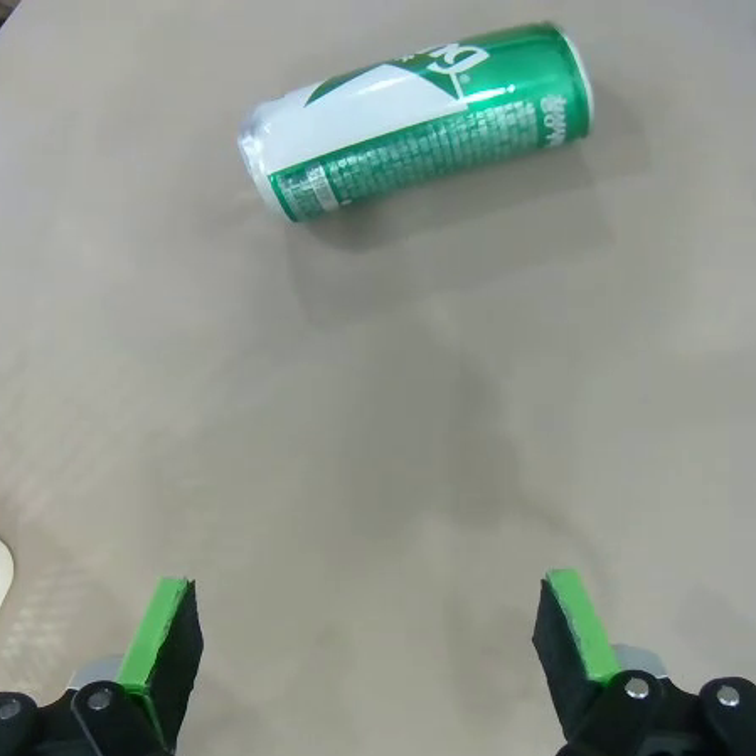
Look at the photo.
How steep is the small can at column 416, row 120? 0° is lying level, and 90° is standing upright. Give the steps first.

Ends: right column 585, row 72; left column 252, row 180
Axis, left to right (right, down, forward): [0.94, -0.30, -0.14]
Up: [-0.15, -0.09, -0.98]
Result: 1 degree

